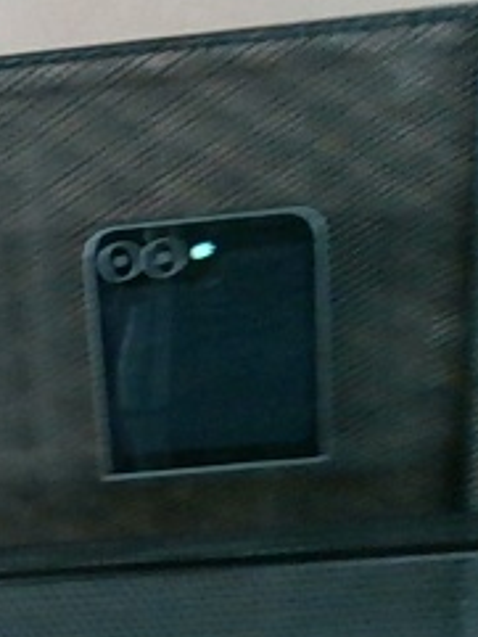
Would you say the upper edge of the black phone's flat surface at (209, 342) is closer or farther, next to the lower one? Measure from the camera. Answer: Closer.
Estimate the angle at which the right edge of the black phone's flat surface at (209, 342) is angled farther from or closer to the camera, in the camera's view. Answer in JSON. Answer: {"direction": "farther", "degrees": 7}
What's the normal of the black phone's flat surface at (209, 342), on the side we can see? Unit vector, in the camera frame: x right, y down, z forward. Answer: [0.14, 0.18, -0.97]
